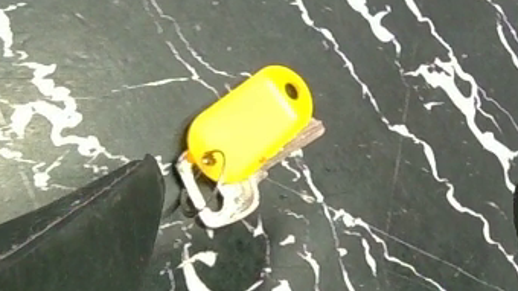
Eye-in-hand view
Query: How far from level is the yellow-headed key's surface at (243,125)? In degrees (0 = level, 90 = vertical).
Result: 4°
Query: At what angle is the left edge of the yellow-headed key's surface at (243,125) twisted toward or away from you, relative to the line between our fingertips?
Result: 36° toward
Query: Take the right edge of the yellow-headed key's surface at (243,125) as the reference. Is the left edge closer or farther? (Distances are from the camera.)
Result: closer
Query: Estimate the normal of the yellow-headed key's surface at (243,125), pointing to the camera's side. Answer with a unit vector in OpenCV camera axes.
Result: (0.47, -0.20, -0.86)
